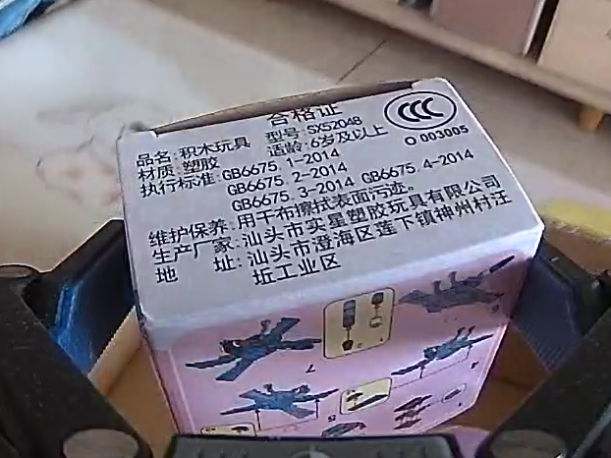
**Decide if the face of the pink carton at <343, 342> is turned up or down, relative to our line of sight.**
down

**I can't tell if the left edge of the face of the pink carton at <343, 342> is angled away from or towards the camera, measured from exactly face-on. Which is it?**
towards

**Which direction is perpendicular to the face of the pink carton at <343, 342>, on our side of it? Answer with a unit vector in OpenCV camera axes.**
[0.27, 0.70, -0.66]

